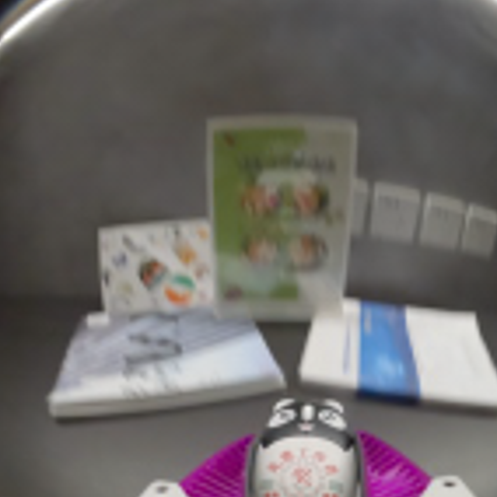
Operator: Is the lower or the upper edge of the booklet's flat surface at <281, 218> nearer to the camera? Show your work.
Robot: Normal (right, down, forward): x=-0.10, y=0.28, z=-0.95
Result: Upper
